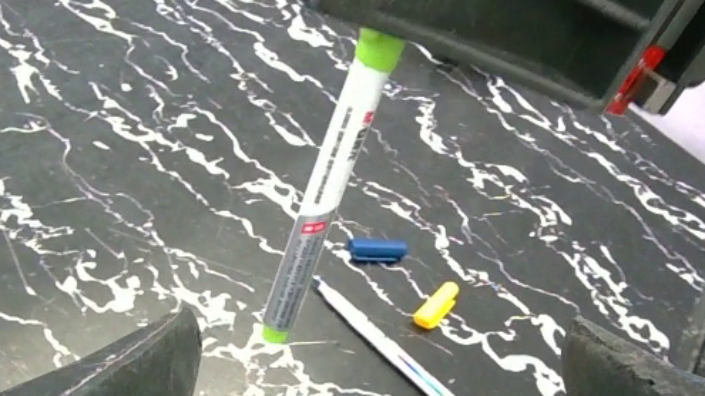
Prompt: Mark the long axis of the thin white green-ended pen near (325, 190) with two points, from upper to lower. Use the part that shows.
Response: (382, 32) and (270, 342)

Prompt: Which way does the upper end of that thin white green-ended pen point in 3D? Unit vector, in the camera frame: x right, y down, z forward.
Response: x=0.32, y=-0.79, z=-0.52

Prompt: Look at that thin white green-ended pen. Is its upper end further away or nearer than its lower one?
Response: Nearer

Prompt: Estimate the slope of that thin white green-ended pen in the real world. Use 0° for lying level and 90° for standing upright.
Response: 74°

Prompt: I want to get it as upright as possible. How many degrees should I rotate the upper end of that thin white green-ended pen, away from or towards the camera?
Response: Turn it 16° towards the camera

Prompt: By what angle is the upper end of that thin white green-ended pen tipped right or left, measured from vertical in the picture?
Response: 20° right

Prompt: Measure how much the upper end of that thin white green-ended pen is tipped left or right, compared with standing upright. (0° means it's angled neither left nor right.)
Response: 3° left

